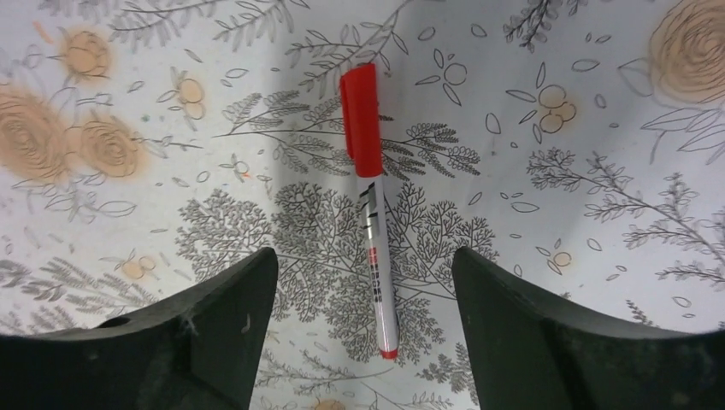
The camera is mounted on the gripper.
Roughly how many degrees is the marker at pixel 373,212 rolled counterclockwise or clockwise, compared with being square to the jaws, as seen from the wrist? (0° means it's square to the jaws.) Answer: Counterclockwise by 6°
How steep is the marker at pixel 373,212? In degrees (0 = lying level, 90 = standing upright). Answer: 2°
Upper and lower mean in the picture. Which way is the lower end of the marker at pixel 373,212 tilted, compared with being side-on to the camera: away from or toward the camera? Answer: Away
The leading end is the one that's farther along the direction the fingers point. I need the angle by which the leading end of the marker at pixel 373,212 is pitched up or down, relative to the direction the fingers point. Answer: Up by 67°
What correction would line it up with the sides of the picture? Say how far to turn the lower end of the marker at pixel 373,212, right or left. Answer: Turn it left by 7°
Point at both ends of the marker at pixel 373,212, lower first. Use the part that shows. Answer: 390,359 and 356,65
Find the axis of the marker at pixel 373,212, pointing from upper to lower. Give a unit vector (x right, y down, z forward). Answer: (0.11, 0.89, 0.44)
